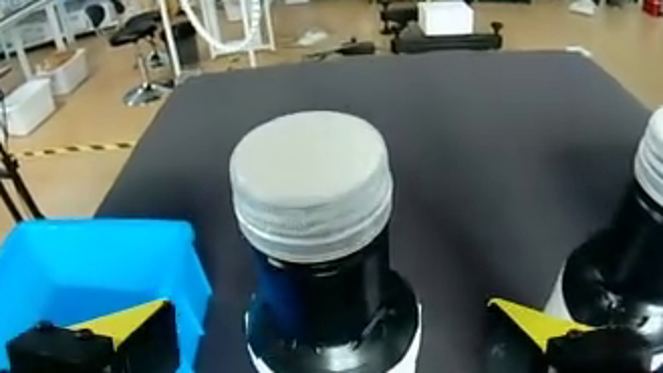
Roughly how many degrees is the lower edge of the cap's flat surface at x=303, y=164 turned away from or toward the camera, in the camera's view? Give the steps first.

Normal (right, down, forward): (-0.11, -0.71, -0.69)
Result: Toward by 49 degrees

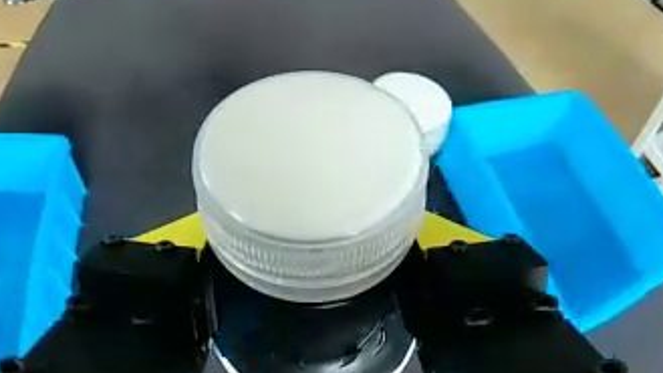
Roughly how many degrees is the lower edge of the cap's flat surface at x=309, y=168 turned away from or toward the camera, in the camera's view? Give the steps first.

Normal (right, down, forward): (0.01, -0.46, -0.89)
Result: Toward by 30 degrees

